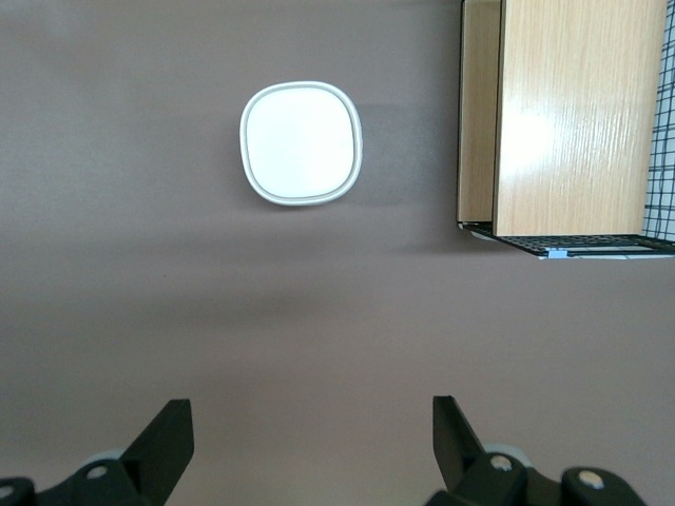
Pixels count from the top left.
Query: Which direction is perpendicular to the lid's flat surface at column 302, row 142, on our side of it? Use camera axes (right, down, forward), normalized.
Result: [0.02, 0.18, -0.98]
